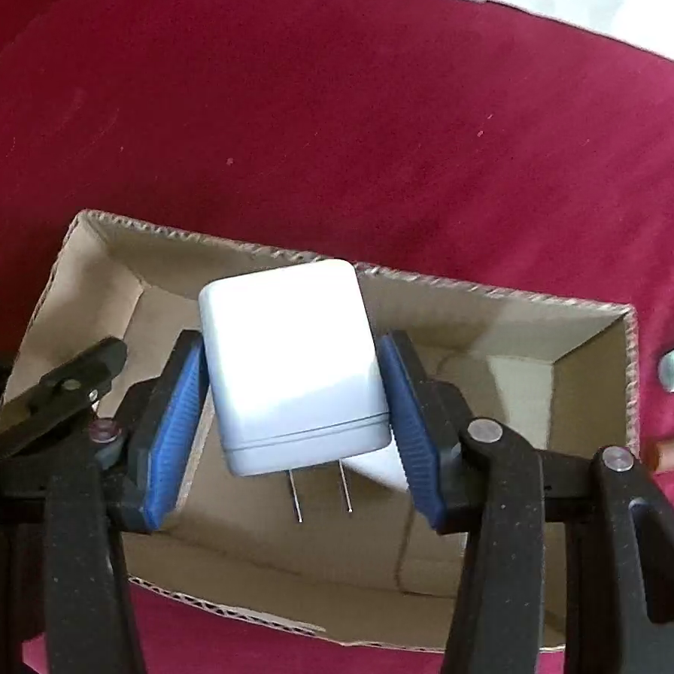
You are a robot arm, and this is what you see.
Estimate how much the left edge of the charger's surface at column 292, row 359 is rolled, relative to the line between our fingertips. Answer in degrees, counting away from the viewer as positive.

1

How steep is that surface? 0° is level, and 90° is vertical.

9°

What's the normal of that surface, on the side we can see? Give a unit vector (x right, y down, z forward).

[0.08, -0.15, -0.99]

